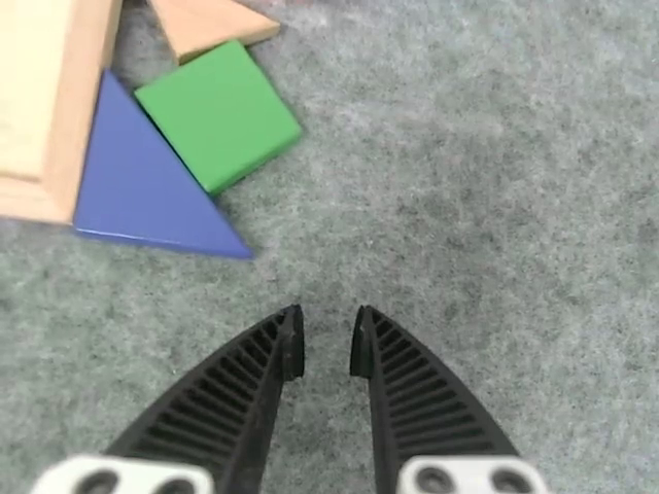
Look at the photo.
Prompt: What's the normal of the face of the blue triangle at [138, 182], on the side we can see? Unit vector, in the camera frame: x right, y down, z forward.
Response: (0.21, -0.16, -0.96)

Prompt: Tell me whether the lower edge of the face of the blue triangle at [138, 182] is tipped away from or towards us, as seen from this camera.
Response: Towards.

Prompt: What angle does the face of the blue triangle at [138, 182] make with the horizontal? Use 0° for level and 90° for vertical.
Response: 2°.

